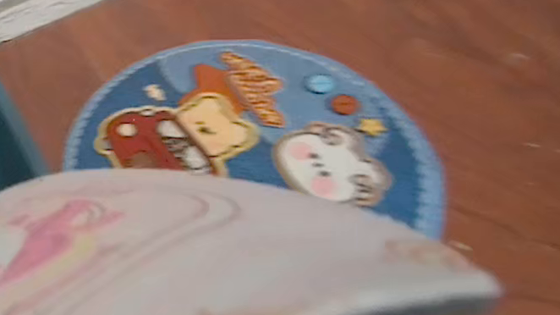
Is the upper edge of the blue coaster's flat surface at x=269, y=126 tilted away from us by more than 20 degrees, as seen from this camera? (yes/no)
Yes
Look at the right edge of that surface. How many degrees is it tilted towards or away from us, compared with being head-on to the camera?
7 degrees away
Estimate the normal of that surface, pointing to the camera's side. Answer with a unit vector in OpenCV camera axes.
x=0.12, y=-0.56, z=-0.82
